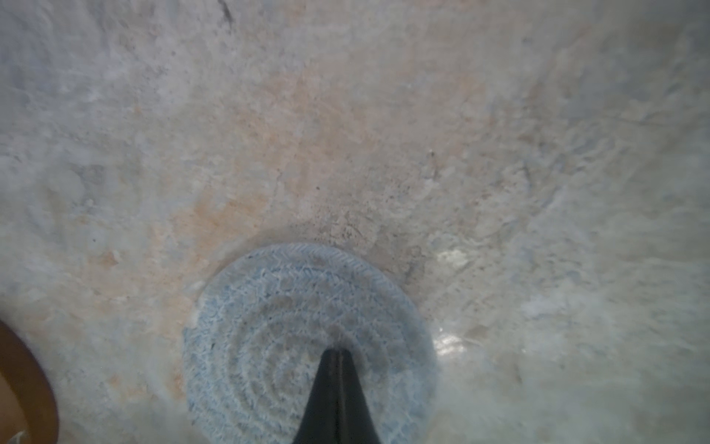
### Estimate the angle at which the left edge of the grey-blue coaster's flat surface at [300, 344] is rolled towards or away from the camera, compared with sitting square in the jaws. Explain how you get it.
Normal (right, down, forward): [-0.05, 0.20, -0.98]
Line between the fingertips: [1.00, 0.01, 0.06]
Result: Away by 6 degrees

